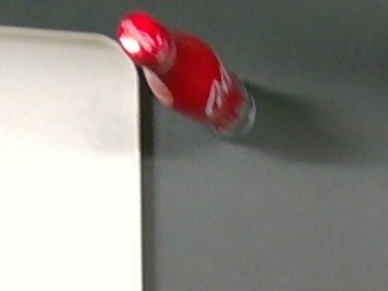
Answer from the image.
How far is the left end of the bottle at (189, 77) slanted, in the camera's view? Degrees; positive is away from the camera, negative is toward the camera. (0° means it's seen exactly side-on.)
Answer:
-56
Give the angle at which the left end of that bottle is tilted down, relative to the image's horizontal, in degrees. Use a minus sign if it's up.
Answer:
-37
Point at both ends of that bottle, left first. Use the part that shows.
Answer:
(119, 24) and (252, 124)
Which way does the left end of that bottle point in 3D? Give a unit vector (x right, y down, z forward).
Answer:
x=-0.48, y=-0.24, z=-0.84
